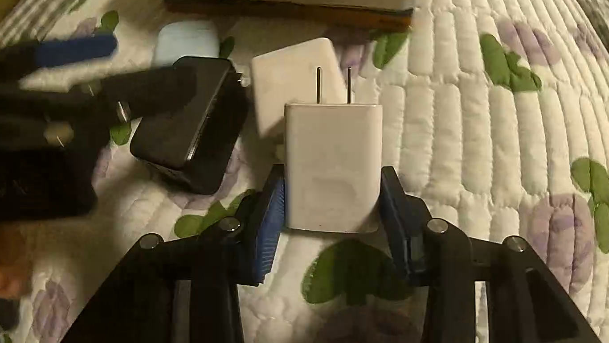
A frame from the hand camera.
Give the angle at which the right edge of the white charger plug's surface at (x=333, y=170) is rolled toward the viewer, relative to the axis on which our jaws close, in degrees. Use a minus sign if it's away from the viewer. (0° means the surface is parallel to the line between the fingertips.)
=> 8
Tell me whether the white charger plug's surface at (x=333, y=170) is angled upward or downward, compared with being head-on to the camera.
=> Down
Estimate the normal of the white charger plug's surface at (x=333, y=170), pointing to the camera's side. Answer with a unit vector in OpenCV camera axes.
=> (-0.24, 0.17, -0.96)
